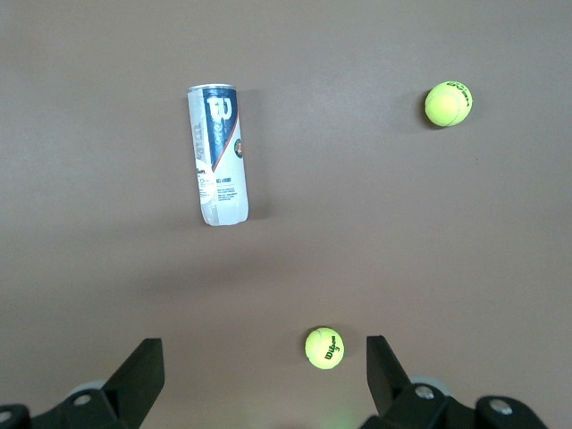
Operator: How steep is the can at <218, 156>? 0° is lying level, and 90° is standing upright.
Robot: 2 degrees.
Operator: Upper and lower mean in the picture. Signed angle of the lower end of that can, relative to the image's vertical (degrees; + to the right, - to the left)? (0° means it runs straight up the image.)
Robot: 6
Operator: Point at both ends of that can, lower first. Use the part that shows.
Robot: <224, 225> and <210, 84>
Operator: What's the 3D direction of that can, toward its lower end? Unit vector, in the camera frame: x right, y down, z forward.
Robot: x=0.06, y=0.98, z=0.21
